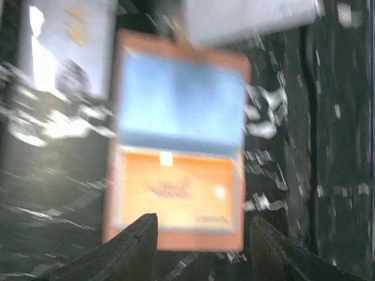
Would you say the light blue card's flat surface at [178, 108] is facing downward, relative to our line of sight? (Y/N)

N

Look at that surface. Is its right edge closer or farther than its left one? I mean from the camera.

farther

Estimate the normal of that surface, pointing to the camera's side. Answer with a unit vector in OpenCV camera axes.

x=0.23, y=-0.13, z=-0.96

